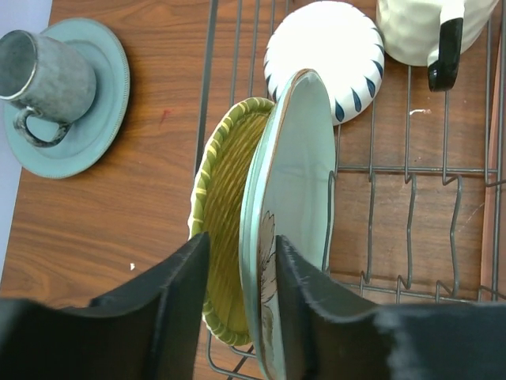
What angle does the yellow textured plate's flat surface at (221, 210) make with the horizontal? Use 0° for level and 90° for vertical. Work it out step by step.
Normal (right, down, forward): (0.89, 0.04, -0.45)
Up: (-0.32, -0.09, -0.94)
Result: 82°
